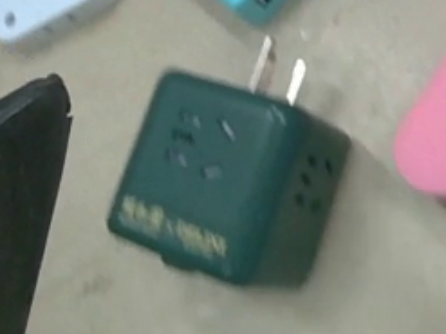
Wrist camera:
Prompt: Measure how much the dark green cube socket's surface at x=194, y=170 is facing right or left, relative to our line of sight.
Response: Left by 27 deg.

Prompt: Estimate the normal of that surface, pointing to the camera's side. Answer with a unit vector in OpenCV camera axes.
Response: [-0.42, -0.18, -0.89]

